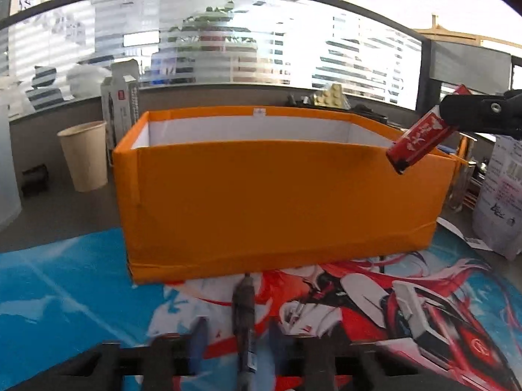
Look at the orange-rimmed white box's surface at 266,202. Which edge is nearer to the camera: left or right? left
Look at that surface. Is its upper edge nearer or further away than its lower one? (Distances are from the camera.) nearer
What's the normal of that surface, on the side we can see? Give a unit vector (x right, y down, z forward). [0.25, 0.40, -0.88]
